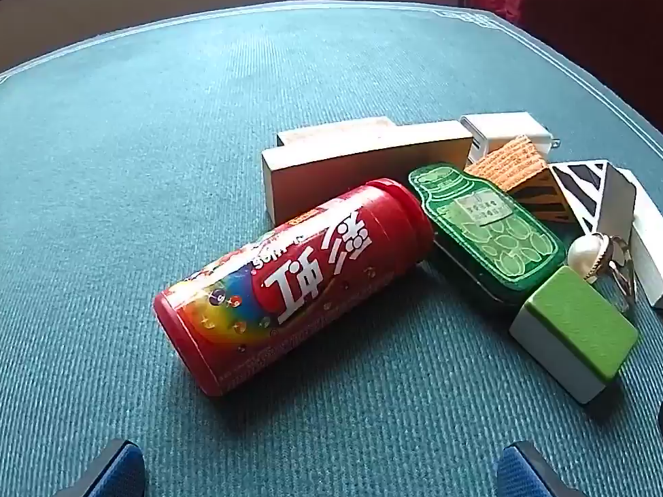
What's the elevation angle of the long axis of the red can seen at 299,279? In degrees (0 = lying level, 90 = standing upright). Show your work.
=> Ends: left 180,357; right 419,204
Axis, right to left (right, down, forward): [-0.75, 0.47, -0.46]
Up: [0.02, -0.70, -0.71]
Result: 1°
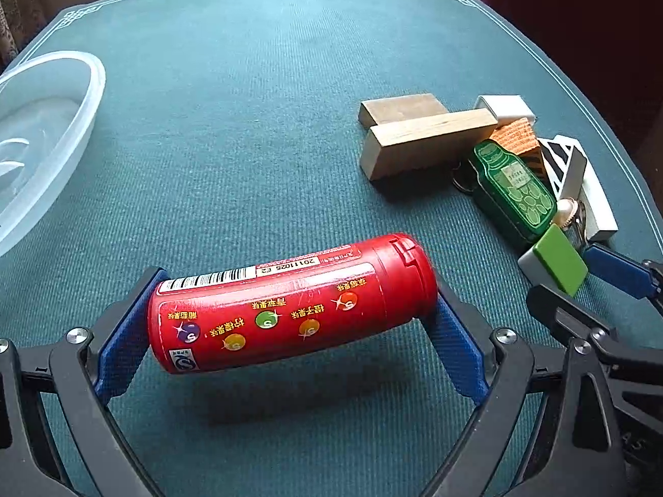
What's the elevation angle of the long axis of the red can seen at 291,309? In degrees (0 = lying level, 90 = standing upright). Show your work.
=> Ends: left 148,335; right 430,264
Axis, right to left (right, down, forward): [-0.94, 0.25, -0.22]
Up: [0.12, -0.42, -0.90]
Result: 2°
